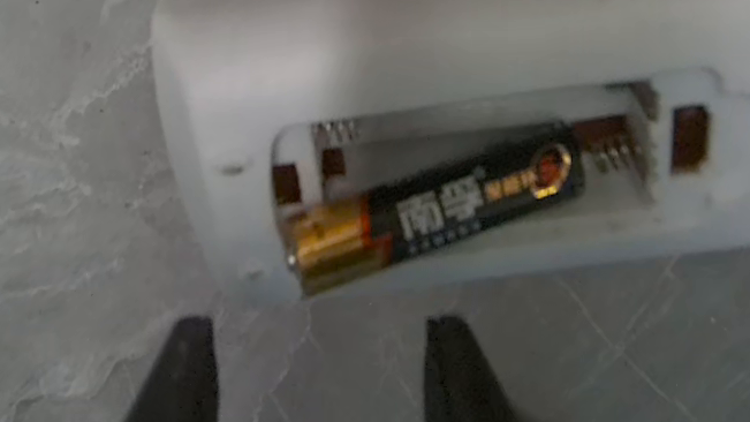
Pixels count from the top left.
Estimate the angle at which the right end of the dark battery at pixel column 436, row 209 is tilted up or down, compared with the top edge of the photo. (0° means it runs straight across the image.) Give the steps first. Ends: right column 584, row 155; left column 288, row 262
Result: up by 20°
